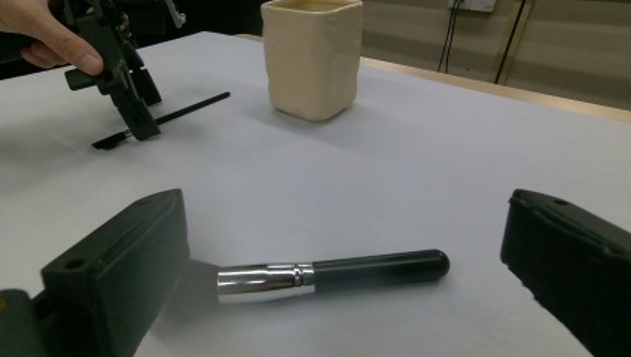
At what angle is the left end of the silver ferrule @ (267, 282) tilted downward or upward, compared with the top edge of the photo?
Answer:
downward by 6 degrees
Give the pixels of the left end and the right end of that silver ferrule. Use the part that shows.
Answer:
(217, 287) and (313, 277)
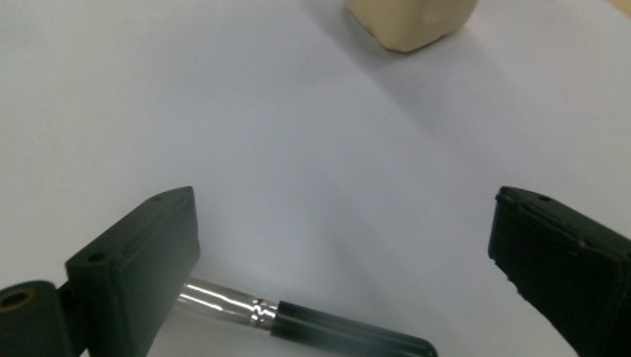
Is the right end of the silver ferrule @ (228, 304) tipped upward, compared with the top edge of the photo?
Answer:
no
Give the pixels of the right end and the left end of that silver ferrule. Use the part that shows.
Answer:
(274, 318) and (181, 290)
